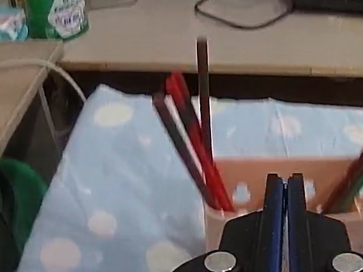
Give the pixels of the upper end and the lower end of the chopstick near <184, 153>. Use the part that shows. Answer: <155, 93> and <215, 211>
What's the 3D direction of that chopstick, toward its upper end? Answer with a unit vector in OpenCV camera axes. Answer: (-0.33, -0.70, -0.64)
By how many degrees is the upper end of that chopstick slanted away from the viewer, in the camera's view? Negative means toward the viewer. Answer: -43
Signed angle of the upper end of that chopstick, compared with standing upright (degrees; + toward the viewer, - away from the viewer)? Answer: -2
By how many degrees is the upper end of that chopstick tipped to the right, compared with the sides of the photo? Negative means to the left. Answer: -27
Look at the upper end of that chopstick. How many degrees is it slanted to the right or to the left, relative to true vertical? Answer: 17 degrees left
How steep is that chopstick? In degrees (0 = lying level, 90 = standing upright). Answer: 73 degrees
